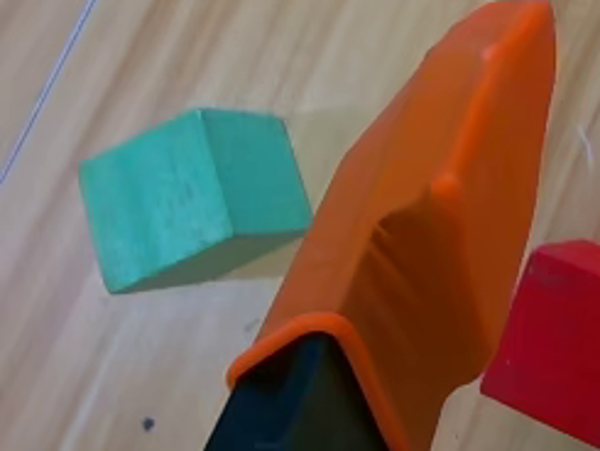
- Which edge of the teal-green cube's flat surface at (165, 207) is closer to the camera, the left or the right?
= the right edge
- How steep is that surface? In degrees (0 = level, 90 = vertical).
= 1 deg
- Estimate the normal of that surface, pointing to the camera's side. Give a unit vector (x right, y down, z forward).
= [-0.53, 0.00, -0.85]
